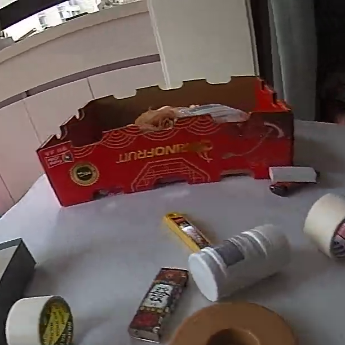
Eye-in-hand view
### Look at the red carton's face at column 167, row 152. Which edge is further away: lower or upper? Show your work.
Normal (right, down, forward): [-0.05, 0.45, -0.89]
Result: the lower edge

